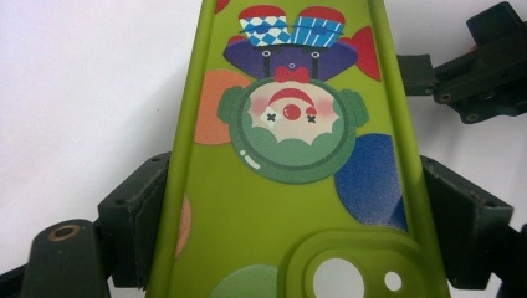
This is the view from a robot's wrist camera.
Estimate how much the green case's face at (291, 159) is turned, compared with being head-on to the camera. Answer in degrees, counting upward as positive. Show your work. Normal (right, down, forward): x=-0.02, y=-0.38, z=-0.92
Result: 20
